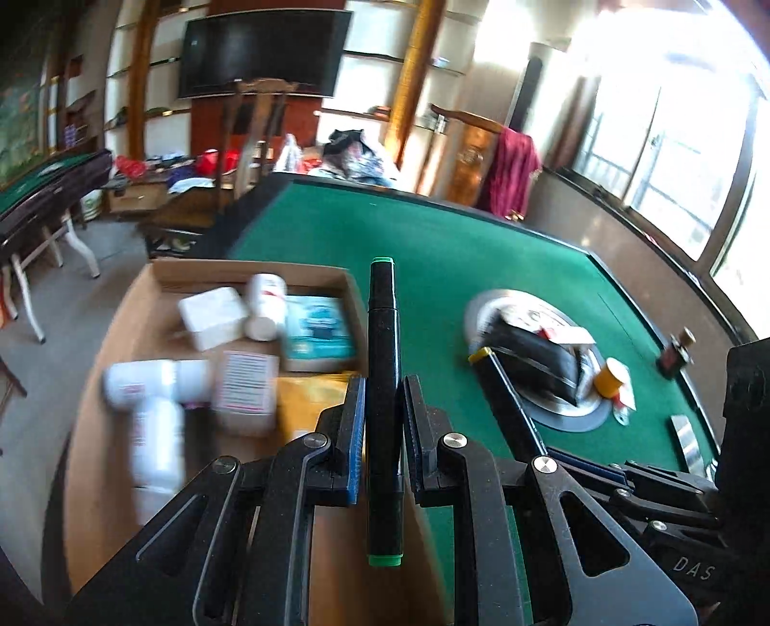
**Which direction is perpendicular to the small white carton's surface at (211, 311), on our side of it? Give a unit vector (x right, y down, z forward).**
(0.28, -0.73, -0.63)

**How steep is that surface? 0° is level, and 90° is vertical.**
4°

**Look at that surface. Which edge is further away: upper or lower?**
the upper edge

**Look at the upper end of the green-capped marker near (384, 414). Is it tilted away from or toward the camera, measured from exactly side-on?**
away from the camera

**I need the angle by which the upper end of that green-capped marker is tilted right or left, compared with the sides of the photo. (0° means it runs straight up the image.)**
left by 1°

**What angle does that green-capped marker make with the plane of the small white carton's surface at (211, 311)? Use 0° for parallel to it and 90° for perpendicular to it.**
14°

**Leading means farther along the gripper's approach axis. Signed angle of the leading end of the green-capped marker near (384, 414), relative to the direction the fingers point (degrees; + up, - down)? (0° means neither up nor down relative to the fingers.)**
41

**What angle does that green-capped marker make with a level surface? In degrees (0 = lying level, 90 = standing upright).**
14°

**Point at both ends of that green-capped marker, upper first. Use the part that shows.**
(382, 257) and (387, 567)

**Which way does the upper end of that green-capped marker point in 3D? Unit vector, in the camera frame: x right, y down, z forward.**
(-0.02, -0.83, 0.56)

